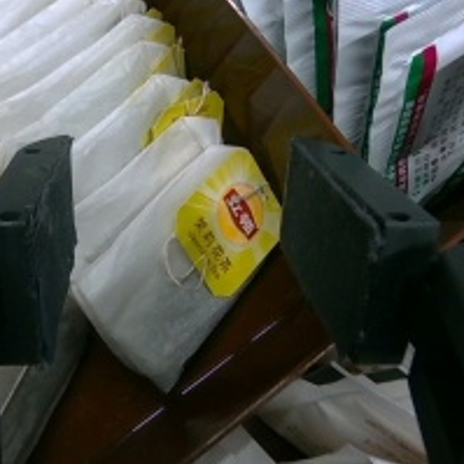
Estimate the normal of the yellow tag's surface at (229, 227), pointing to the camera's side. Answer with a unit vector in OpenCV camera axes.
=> (0.66, 0.02, -0.75)
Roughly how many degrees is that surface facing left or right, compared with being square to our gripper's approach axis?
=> Right by 33°
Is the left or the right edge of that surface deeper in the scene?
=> The right edge
